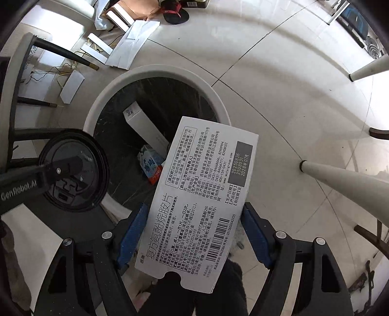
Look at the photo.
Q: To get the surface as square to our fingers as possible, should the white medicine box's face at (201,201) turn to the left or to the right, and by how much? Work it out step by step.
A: Normal (right, down, forward): (-0.08, -0.14, -0.99)
Fingers: (-0.01, -0.21, 0.98)
Result: Turn it to the right by 6°
